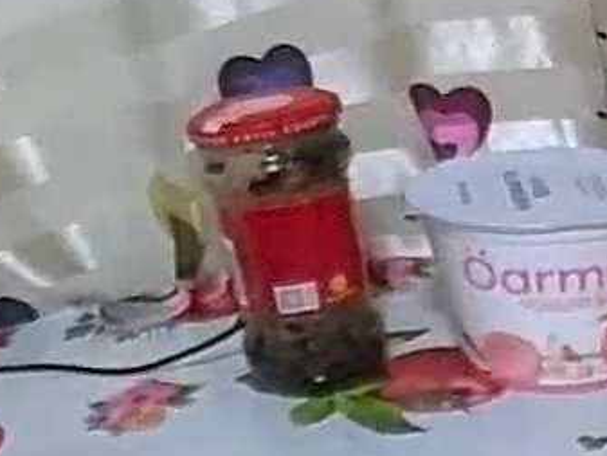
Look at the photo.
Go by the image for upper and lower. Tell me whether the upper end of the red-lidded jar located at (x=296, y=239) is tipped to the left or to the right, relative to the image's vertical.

To the left.

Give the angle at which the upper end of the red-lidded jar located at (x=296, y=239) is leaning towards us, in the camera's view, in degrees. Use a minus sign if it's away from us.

20

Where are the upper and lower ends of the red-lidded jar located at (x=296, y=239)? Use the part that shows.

(x=266, y=90) and (x=324, y=390)

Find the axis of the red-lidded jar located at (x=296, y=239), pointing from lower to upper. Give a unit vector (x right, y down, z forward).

(-0.16, -0.93, -0.32)

